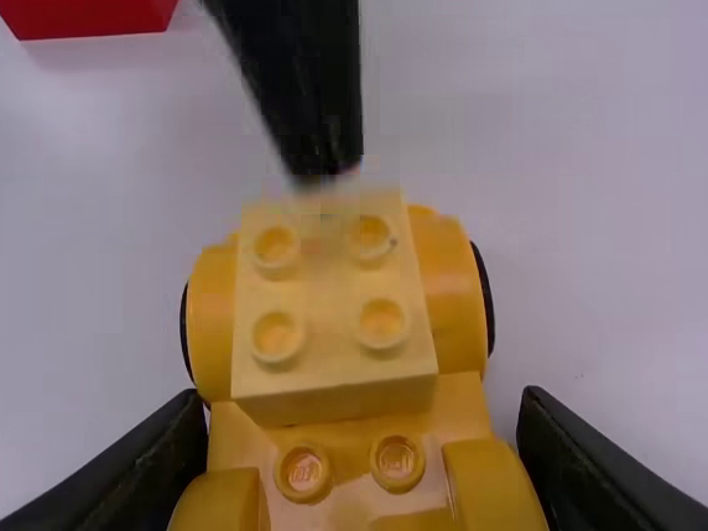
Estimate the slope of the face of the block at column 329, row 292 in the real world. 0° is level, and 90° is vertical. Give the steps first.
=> Normal (right, down, forward): x=-0.08, y=-0.36, z=-0.93
Up: x=-0.09, y=-0.52, z=-0.85
Result: 10°.
